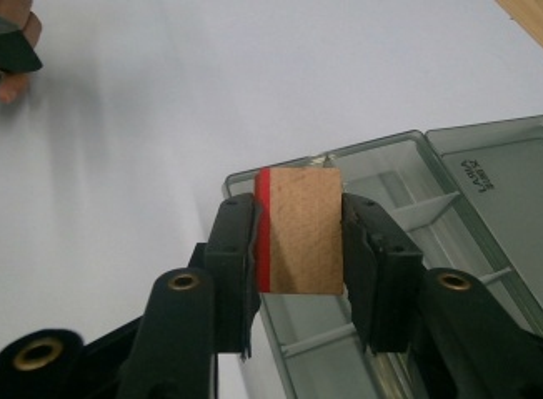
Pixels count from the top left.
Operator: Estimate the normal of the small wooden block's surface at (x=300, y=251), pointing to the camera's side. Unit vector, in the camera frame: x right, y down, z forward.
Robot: [-0.01, 0.16, -0.99]
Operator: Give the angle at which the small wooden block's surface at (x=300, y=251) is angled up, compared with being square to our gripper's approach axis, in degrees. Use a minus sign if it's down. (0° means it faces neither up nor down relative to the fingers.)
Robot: 8
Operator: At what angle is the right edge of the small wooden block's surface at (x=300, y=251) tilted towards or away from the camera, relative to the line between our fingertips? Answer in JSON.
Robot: {"direction": "towards", "degrees": 2}
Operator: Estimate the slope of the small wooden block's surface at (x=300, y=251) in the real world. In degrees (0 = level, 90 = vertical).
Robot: 38 degrees
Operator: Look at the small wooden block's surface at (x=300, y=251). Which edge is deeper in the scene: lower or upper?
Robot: The lower edge
